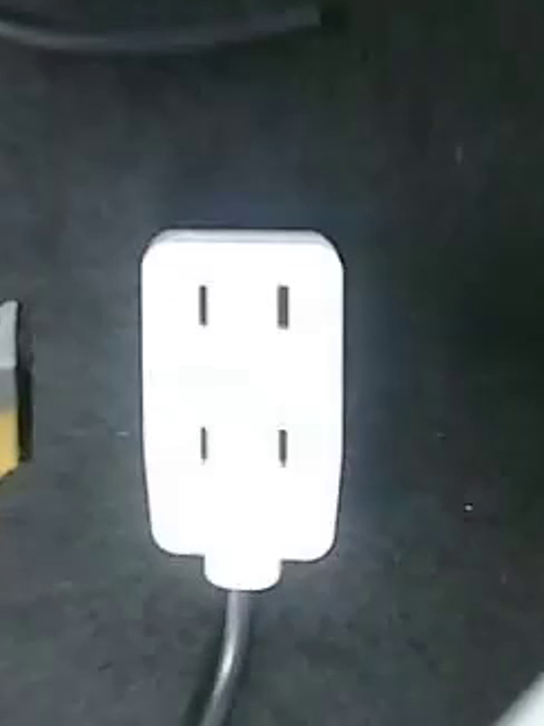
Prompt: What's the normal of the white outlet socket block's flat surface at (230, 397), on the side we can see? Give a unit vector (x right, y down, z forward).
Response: (0.02, 0.23, -0.97)

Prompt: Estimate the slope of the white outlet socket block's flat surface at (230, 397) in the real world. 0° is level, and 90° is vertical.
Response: 1°

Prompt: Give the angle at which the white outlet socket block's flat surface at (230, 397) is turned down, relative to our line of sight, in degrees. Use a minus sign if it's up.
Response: 15

